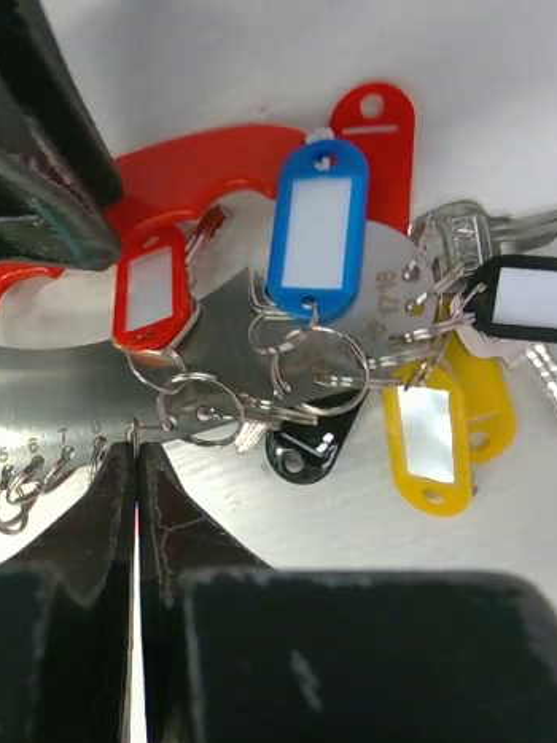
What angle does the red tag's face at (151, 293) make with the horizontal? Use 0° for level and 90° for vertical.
44 degrees.
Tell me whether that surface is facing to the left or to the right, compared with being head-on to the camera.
Left.
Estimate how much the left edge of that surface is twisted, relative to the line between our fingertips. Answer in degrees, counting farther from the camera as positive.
23
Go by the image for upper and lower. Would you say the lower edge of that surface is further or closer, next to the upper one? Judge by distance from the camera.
Closer.
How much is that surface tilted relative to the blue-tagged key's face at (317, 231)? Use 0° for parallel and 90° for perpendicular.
21 degrees.
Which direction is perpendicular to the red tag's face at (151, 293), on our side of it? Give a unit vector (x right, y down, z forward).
(-0.22, -0.54, -0.81)
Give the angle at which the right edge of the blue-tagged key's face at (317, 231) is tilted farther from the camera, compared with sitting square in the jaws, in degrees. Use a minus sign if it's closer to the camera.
-23
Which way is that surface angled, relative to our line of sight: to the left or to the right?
Left.
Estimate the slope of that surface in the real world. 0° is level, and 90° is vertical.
24 degrees.
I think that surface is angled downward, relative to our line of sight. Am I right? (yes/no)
No.
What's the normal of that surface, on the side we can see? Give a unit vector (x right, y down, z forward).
(-0.20, -0.22, -0.96)
